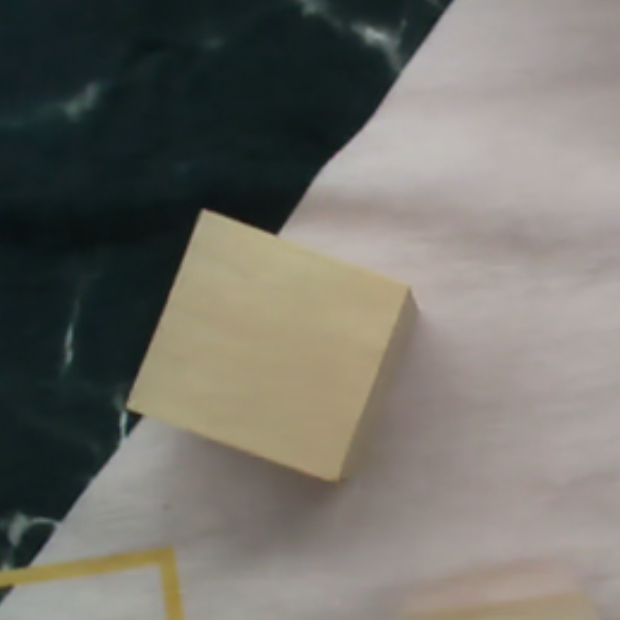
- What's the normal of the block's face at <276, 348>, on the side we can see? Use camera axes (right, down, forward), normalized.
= (-0.13, -0.13, -0.98)
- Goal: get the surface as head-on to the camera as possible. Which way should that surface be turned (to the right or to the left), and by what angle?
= Turn it 9° right
